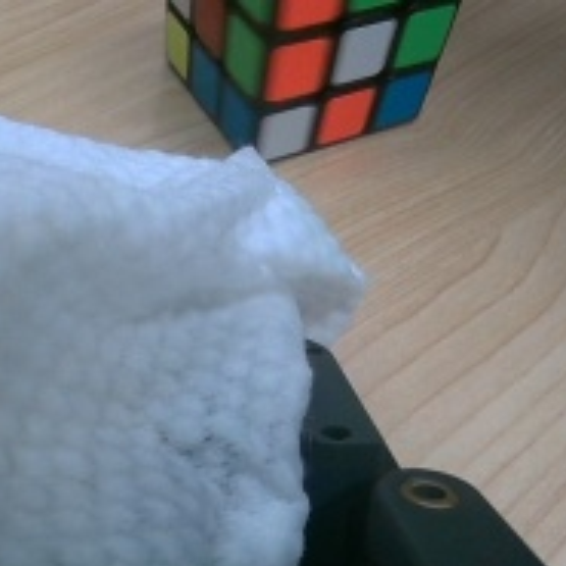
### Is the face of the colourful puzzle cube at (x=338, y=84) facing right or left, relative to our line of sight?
Right

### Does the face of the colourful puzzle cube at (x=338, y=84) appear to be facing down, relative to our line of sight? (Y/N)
Y

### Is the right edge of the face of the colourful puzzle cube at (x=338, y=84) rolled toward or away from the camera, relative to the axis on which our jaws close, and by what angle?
24° away

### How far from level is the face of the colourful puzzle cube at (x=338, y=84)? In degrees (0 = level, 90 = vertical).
90°

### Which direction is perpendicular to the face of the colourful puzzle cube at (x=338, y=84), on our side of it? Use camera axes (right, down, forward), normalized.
x=0.48, y=0.72, z=-0.50

